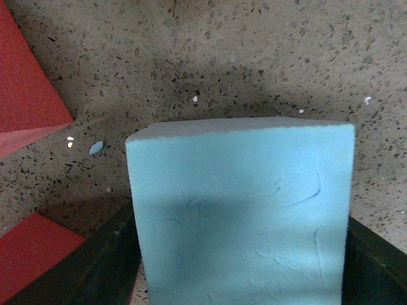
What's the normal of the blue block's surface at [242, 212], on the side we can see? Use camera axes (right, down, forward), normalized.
[0.08, 0.13, -0.99]
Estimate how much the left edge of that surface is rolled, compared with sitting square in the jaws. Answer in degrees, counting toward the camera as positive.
4
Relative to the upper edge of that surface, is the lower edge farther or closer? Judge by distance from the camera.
Farther.
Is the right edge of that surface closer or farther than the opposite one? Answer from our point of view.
Farther.
